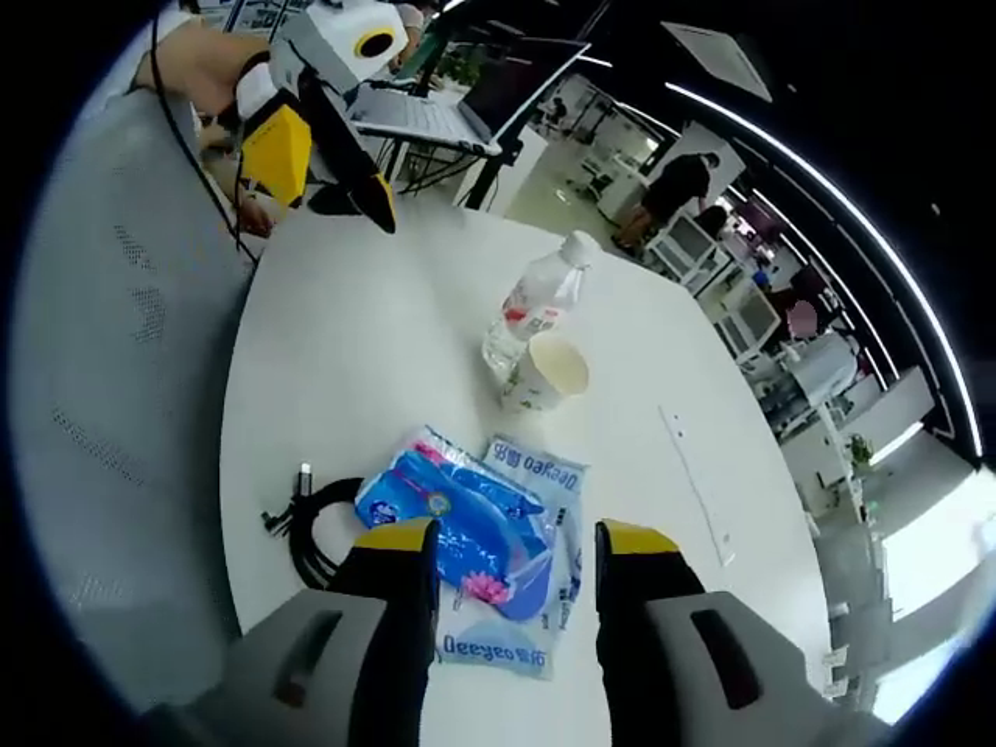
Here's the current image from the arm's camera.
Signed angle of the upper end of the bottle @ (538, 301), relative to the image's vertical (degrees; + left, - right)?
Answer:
-38
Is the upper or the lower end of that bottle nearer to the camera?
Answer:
The upper end.
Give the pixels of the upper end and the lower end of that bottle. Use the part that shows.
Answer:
(590, 236) and (487, 366)
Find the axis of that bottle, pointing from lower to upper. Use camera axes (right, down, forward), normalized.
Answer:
(0.50, -0.62, -0.60)
